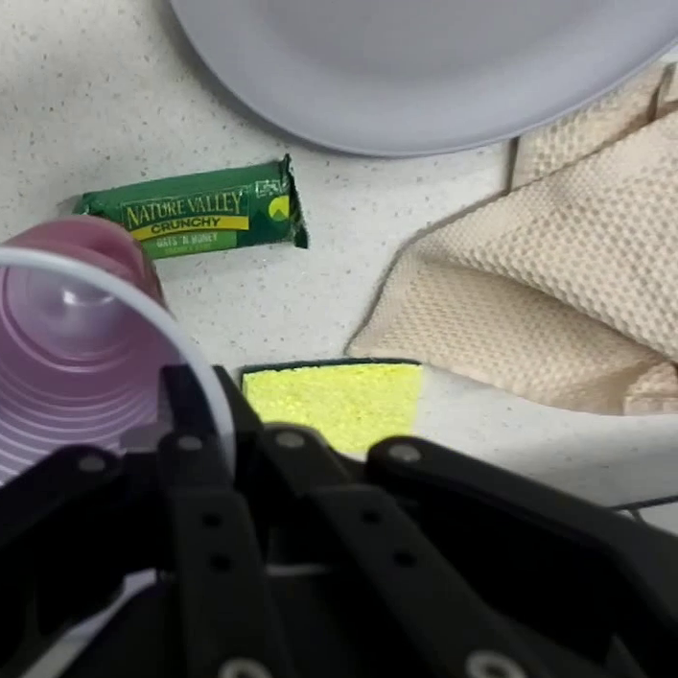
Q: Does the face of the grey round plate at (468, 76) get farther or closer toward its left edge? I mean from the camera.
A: closer
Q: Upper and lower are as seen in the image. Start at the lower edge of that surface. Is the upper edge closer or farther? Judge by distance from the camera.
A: closer
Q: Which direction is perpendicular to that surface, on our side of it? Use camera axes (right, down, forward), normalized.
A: [0.22, 0.52, -0.83]
